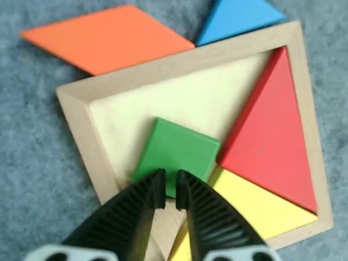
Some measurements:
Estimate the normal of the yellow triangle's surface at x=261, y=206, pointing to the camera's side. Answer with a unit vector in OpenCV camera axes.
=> (0.16, 0.19, -0.97)
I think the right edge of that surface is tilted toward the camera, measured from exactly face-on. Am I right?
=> No.
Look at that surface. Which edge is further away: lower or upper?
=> Lower.
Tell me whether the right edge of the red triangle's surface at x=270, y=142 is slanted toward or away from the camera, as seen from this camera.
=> Away.
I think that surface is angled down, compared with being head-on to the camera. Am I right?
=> Yes.
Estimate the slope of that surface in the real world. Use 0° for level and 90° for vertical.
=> 1°.
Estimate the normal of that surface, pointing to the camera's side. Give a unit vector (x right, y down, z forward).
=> (0.17, 0.17, -0.97)
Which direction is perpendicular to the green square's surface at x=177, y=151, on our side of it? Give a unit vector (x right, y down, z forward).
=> (0.13, 0.17, -0.98)
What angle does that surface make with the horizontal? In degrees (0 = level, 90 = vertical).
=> 1°.
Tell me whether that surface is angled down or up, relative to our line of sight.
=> Down.
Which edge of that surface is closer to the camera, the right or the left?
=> Left.
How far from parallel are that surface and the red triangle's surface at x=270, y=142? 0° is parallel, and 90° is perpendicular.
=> 2°.
